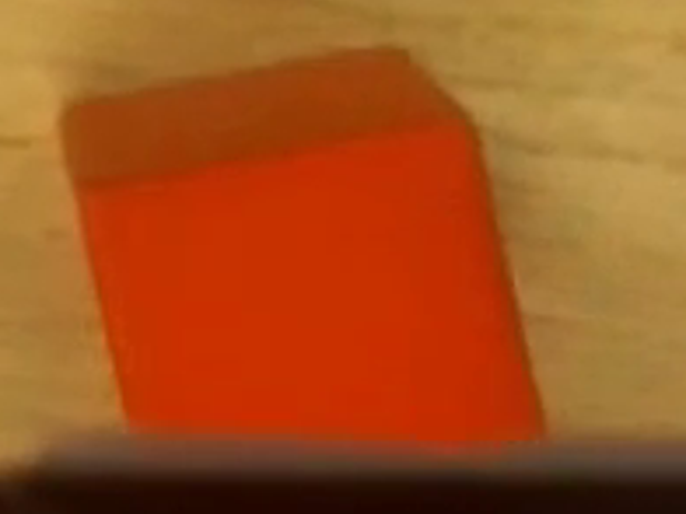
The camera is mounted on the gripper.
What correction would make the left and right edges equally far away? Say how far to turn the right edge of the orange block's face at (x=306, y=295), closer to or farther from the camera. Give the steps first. Normal (right, down, forward): [0.11, 0.25, -0.96]
Result: turn it closer to the camera by 5°
